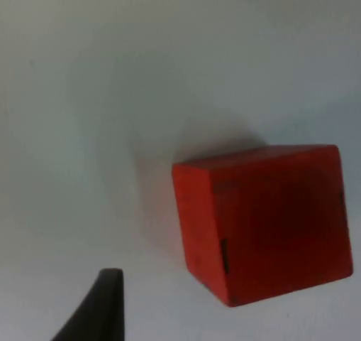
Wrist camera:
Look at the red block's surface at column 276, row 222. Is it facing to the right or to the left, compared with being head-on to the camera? right
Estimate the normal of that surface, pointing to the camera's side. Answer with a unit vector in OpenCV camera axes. x=0.24, y=0.02, z=-0.97
